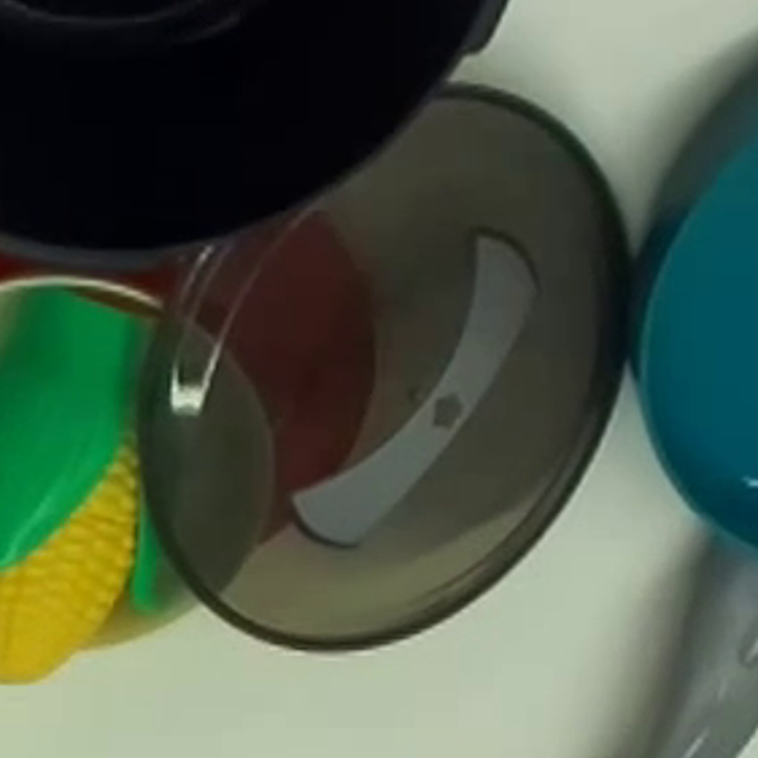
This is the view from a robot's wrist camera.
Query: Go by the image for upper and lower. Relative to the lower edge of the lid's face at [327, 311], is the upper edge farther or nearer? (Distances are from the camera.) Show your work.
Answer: Normal (right, down, forward): [0.57, 0.22, -0.79]
Result: nearer
